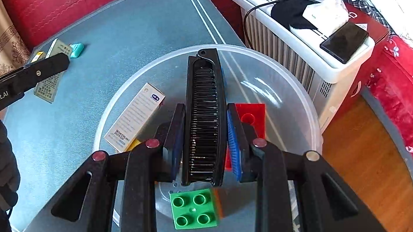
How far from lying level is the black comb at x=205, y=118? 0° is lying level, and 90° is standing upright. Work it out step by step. Ends: upper x=207, y=48; lower x=203, y=186
Axis, lower to upper (right, down, forward): x=0.02, y=-0.94, z=0.35
Up: x=-0.21, y=-0.44, z=-0.87
Result: 6°.
